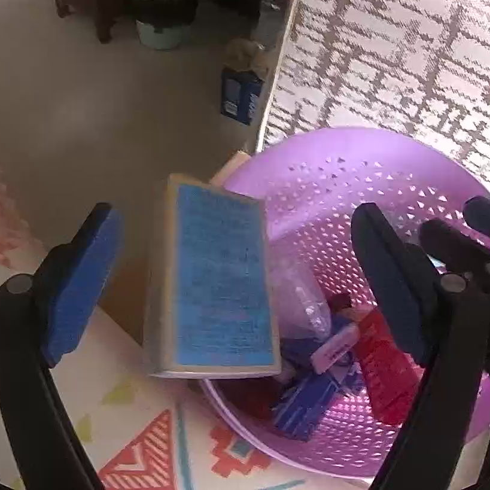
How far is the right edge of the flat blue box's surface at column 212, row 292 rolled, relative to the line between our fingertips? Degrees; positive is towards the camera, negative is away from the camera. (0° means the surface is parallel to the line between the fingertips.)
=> -31
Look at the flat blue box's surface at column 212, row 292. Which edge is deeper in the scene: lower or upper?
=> The upper edge
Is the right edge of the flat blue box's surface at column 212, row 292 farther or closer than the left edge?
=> Farther
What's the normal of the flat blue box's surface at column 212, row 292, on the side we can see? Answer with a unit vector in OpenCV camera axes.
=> x=0.54, y=-0.34, z=-0.77
